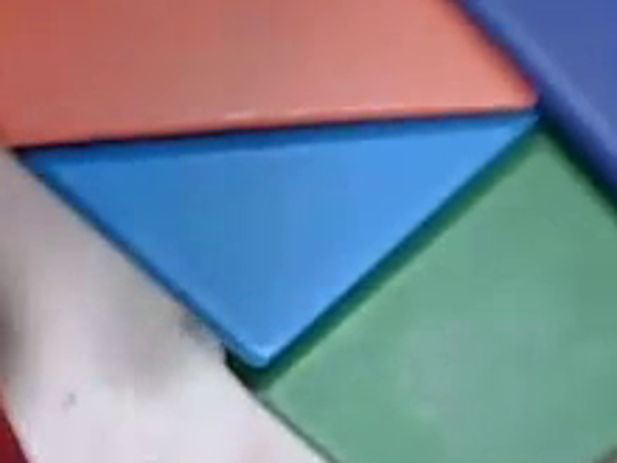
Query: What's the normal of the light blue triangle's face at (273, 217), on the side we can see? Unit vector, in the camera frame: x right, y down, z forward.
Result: [0.41, 0.31, -0.86]
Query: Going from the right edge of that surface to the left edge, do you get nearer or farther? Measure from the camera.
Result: Nearer
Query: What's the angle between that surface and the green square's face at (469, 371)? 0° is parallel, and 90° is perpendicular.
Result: 1 degree
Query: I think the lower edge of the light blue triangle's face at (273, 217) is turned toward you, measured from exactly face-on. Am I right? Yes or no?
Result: No
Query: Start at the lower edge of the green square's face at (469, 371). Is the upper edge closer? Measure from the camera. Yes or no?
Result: Yes
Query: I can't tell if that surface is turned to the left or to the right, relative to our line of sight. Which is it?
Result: To the right
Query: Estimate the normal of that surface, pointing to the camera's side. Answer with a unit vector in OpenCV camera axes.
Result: [0.41, 0.33, -0.85]
